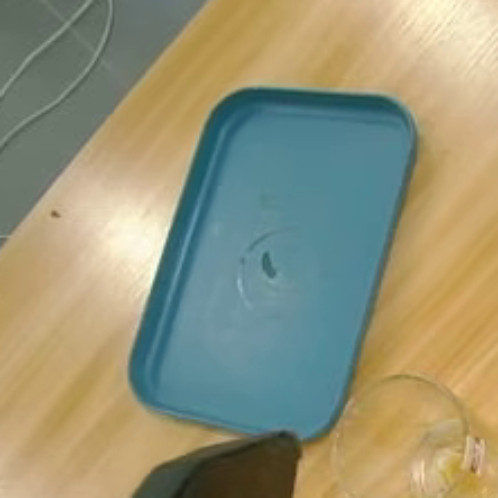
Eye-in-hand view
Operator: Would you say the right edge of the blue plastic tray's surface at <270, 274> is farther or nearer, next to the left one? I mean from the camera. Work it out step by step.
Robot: Normal (right, down, forward): x=-0.60, y=-0.40, z=-0.69
Result: Nearer.
